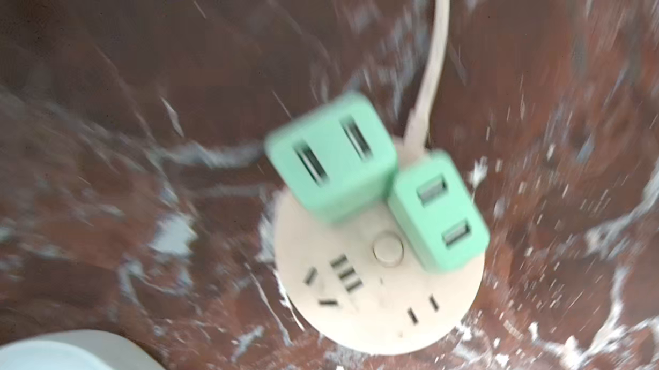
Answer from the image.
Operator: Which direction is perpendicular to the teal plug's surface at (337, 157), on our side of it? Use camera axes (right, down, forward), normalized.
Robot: [-0.14, -0.20, -0.97]
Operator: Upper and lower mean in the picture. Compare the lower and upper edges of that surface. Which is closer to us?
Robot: lower
